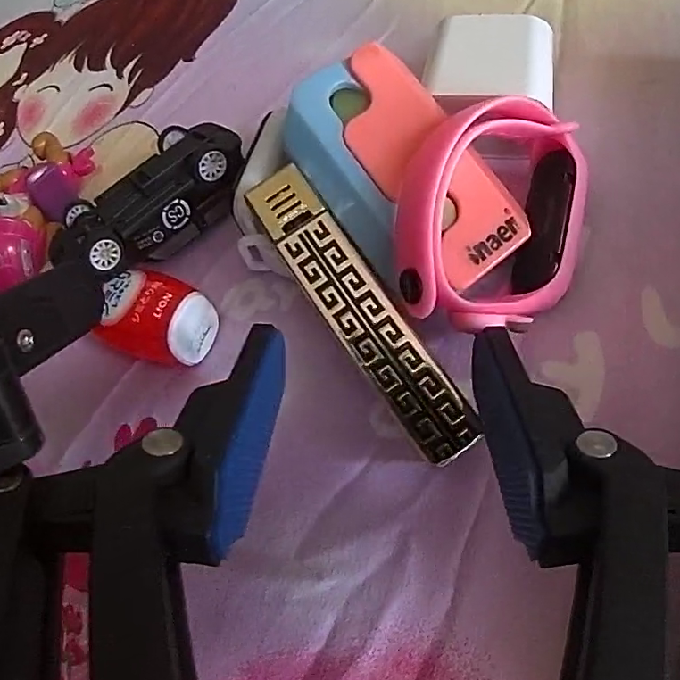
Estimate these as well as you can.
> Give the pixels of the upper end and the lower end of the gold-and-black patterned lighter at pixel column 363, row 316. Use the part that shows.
column 266, row 179 and column 464, row 450
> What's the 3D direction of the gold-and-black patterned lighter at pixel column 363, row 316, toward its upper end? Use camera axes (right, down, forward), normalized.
(-0.57, -0.81, 0.11)
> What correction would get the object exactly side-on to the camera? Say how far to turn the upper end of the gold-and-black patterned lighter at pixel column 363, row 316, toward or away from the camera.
turn it toward the camera by 8 deg
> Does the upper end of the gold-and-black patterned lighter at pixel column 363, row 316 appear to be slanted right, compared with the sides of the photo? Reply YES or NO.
NO
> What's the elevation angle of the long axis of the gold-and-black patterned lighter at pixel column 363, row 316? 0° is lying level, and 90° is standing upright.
20 deg
